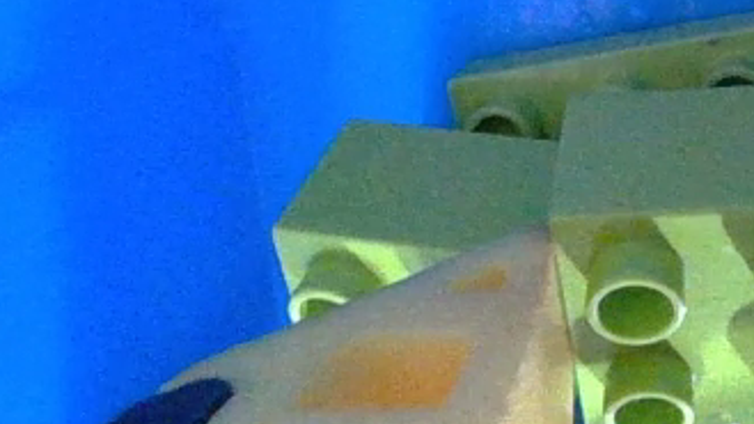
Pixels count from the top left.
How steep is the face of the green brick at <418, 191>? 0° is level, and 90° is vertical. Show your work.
Normal (right, down, forward): [-0.24, -0.66, -0.72]
Up: [-0.41, 0.43, -0.80]
Result: 67°
